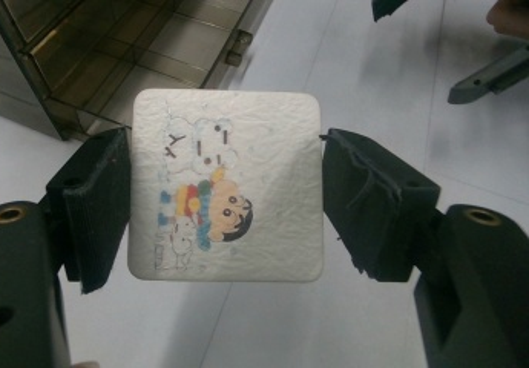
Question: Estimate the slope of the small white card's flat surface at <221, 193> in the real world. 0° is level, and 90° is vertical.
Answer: 23 deg.

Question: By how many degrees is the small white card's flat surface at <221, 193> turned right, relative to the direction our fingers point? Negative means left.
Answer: 1

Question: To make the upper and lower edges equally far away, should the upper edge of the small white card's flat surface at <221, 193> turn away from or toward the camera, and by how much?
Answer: Turn it 5 deg toward the camera.

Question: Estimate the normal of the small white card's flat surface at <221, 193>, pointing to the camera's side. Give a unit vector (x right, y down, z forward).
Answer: x=0.19, y=-0.11, z=-0.98

